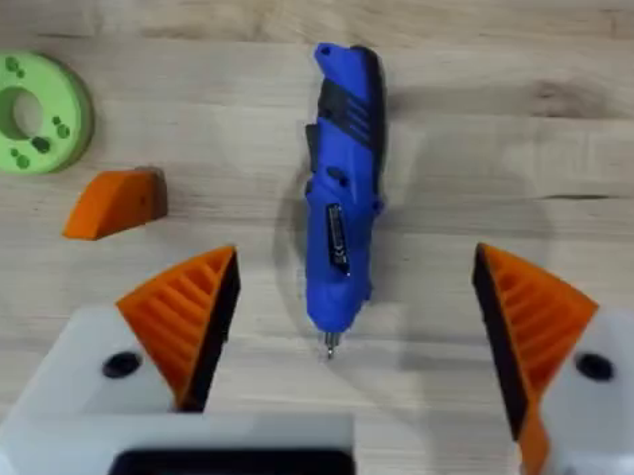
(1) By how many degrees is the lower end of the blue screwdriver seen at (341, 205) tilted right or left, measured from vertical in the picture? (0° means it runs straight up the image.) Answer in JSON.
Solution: {"direction": "left", "degrees": 6}
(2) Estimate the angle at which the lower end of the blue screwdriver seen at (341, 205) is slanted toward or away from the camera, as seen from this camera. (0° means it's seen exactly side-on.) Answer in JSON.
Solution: {"direction": "away", "degrees": 3}
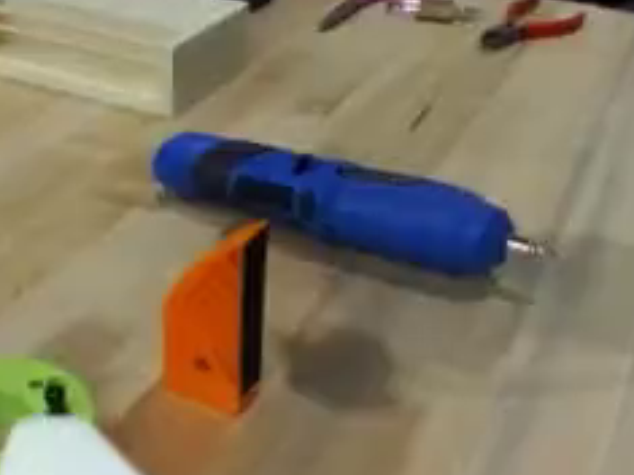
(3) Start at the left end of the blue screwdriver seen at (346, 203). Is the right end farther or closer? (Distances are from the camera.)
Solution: closer
